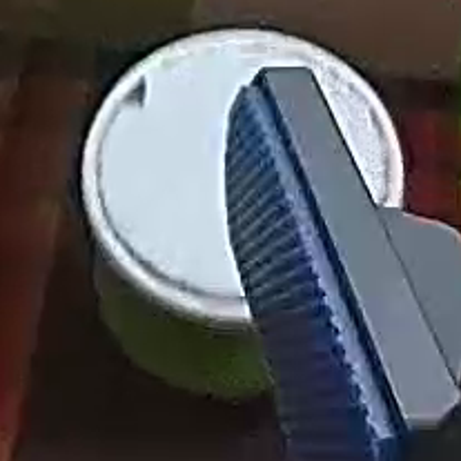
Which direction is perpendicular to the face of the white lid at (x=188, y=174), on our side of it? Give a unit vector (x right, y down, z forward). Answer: x=0.07, y=-0.41, z=-0.91
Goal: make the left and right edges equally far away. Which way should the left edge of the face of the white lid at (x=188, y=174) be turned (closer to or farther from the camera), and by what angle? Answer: turn it 3° farther from the camera
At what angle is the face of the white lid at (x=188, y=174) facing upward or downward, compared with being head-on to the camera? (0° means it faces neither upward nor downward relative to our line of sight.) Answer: 26° up
